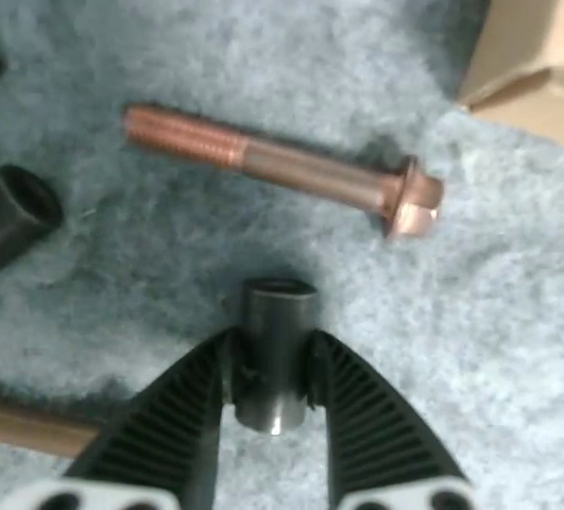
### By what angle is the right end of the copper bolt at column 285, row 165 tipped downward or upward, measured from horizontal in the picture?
Down by 17 deg

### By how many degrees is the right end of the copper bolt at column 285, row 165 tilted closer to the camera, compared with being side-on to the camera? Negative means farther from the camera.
7

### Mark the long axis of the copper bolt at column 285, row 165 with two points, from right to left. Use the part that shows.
column 438, row 210 and column 123, row 116

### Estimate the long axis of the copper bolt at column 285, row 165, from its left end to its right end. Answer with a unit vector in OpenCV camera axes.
[0.96, 0.29, -0.06]

